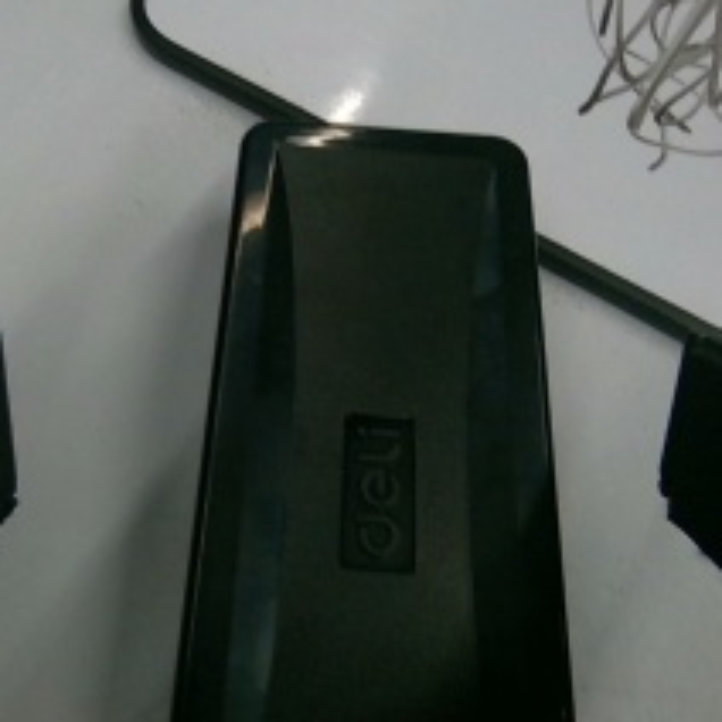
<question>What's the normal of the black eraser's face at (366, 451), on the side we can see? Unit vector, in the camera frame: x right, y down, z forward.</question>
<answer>x=0.13, y=-0.37, z=-0.92</answer>
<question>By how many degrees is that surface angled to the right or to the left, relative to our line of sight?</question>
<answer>8° right.</answer>
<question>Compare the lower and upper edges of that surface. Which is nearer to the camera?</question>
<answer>Lower.</answer>
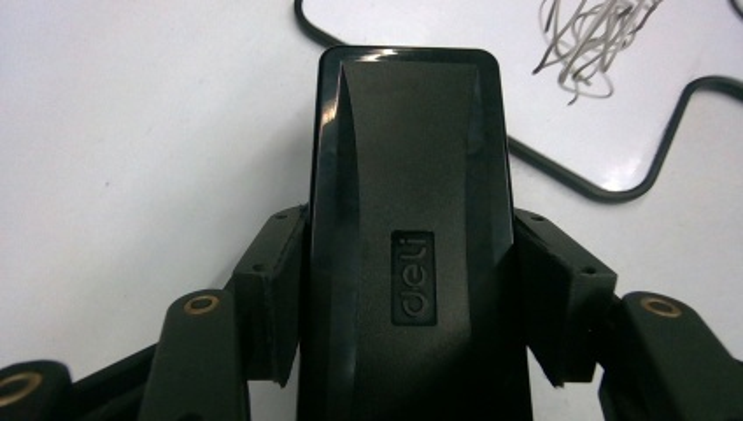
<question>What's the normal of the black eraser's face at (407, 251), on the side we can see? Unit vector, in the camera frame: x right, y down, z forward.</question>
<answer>x=0.05, y=-0.26, z=-0.96</answer>
